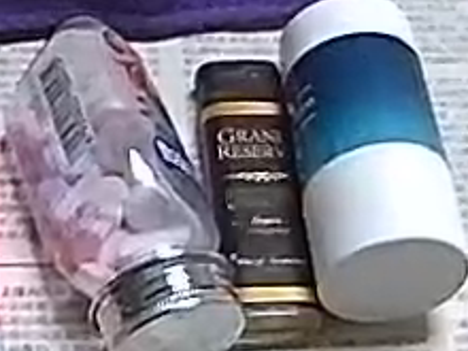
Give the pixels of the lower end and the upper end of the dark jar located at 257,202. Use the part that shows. 286,347 and 225,57
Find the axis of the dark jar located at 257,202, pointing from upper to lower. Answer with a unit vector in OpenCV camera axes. x=0.17, y=0.80, z=-0.58
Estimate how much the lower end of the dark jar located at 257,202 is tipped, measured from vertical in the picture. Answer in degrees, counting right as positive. 12
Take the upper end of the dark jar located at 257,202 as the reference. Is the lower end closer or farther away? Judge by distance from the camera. Closer
